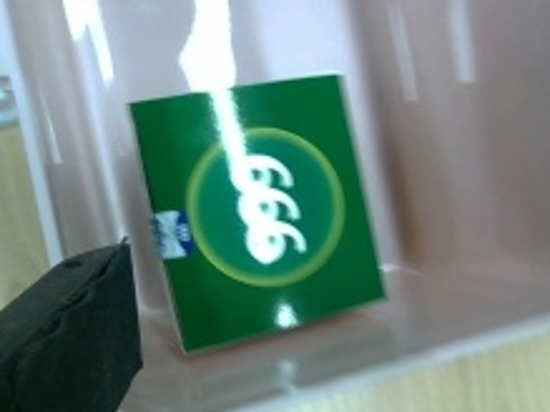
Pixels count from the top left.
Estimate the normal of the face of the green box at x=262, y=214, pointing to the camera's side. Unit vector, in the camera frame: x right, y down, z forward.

(0.20, -0.06, -0.98)

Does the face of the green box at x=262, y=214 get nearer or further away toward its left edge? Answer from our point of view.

Nearer

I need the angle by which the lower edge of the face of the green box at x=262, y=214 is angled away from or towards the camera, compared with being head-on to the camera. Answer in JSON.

{"direction": "towards", "degrees": 3}

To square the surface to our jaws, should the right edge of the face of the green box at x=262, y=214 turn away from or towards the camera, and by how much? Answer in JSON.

{"turn": "towards", "degrees": 15}

